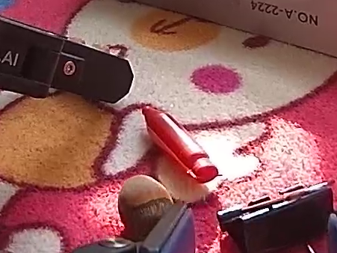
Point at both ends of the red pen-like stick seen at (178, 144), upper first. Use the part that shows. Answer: (143, 107) and (213, 180)
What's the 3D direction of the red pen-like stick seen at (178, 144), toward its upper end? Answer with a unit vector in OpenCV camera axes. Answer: [-0.51, -0.53, 0.68]
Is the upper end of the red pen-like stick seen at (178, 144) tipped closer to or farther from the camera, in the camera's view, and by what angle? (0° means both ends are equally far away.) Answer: 41° farther from the camera
